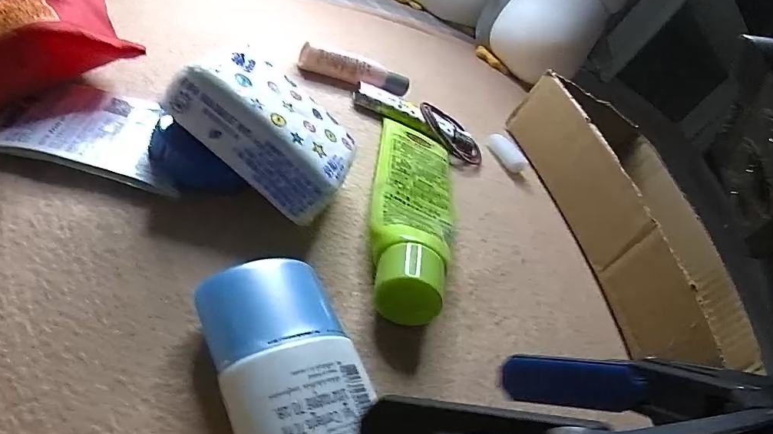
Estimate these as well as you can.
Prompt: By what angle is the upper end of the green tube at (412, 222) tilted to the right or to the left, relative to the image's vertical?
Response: 1° right

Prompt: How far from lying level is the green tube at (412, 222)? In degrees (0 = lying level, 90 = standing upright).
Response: 7°

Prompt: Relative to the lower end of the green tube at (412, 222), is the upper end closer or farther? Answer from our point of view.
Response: farther

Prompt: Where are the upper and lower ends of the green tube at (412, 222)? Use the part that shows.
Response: (413, 119) and (408, 325)

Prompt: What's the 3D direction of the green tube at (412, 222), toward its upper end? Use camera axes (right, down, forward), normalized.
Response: [0.06, -0.54, 0.84]

